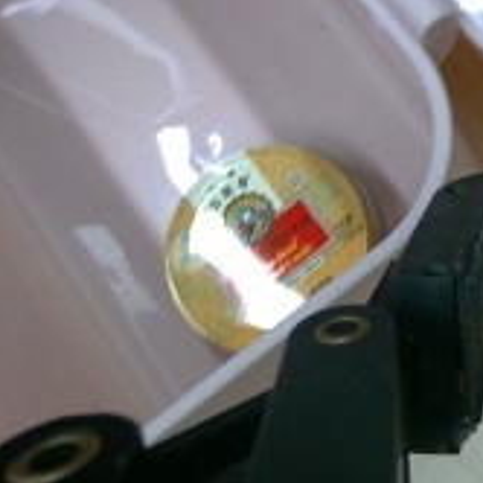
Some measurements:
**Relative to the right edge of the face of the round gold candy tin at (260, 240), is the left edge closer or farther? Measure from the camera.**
Farther.

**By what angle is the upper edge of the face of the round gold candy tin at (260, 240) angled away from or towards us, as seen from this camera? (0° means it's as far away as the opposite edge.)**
Away from us by 8°.

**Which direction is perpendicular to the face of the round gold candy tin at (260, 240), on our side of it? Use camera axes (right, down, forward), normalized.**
(-0.47, -0.12, -0.88)

